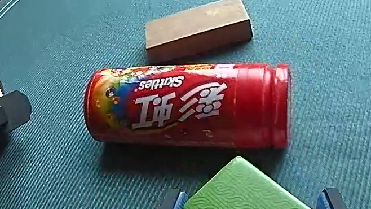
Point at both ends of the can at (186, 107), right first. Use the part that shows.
(290, 108) and (83, 105)

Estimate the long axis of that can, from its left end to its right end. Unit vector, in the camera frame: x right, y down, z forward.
[0.95, 0.01, -0.32]

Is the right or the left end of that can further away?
the left end

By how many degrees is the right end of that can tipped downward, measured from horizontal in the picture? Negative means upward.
1

